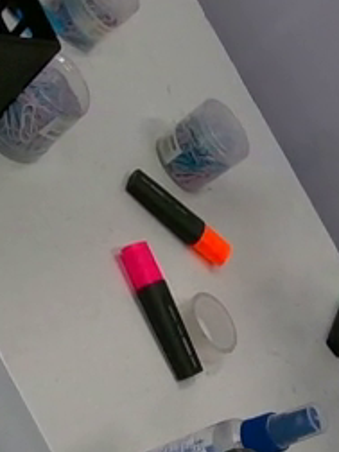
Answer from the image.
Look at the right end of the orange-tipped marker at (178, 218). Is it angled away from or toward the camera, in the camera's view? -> Away from the camera.
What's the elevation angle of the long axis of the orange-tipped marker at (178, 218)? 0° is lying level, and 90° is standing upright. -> 2°.
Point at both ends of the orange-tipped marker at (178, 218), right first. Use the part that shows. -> (225, 259) and (130, 177)
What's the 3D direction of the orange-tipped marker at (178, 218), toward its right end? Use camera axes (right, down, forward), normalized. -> (0.72, 0.61, 0.35)
